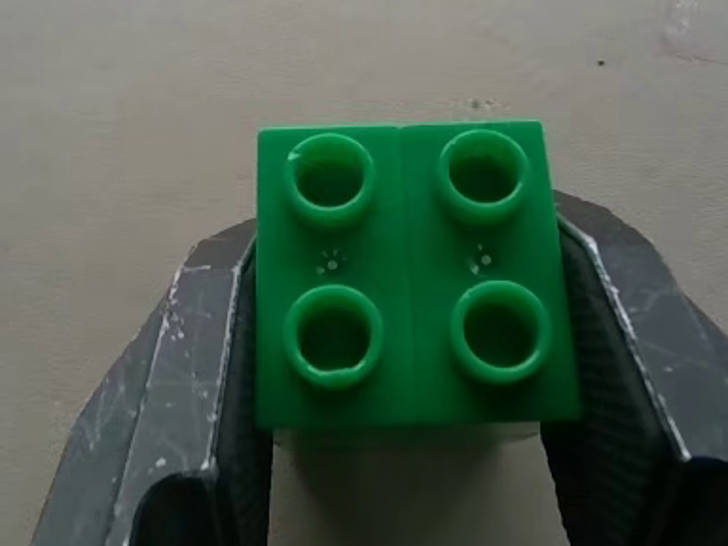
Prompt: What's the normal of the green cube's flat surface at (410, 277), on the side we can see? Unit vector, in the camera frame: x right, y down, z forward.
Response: (-0.02, -0.24, -0.97)

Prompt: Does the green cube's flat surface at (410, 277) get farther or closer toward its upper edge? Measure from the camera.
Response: Farther.

